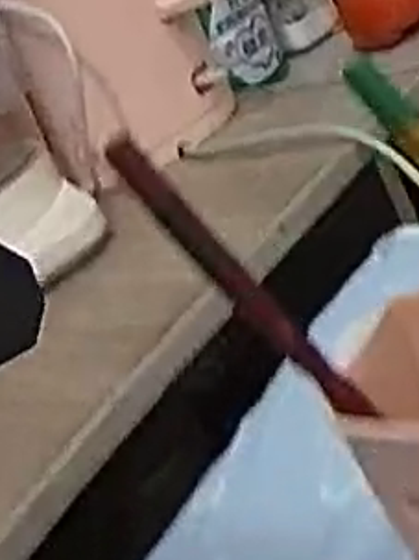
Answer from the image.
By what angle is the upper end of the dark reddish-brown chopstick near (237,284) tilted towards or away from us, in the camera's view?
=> Towards us by 13°
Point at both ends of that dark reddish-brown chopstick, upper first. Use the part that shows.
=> (111,141) and (371,421)
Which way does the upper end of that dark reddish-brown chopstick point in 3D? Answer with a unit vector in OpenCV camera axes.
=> (-0.68, -0.70, -0.20)
